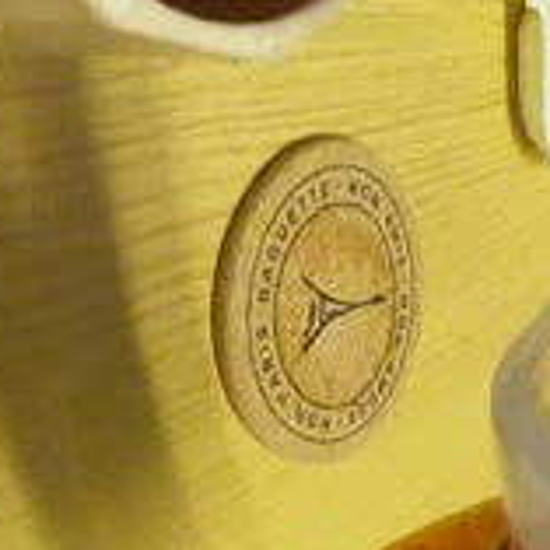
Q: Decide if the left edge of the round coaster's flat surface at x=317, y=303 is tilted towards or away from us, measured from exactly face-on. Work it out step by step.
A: Normal (right, down, forward): (0.71, 0.00, -0.70)
Result: towards us
